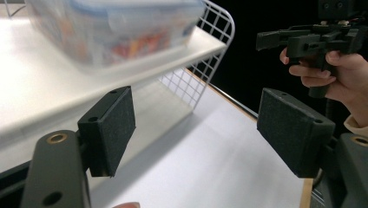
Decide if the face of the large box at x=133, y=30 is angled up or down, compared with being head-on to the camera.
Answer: down
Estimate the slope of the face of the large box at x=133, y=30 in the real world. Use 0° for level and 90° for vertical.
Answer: 89°
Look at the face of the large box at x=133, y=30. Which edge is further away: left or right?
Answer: right
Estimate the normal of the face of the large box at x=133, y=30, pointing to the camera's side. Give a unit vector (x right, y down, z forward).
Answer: x=0.70, y=0.65, z=-0.29
